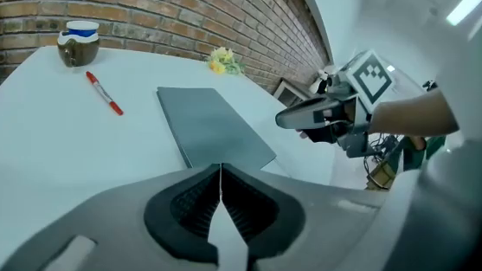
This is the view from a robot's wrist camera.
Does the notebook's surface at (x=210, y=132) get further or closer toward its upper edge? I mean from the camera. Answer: Further
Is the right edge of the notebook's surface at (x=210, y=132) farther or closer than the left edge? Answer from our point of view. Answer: Farther
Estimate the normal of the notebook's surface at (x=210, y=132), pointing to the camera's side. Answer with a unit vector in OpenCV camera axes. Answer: (0.46, -0.66, -0.60)
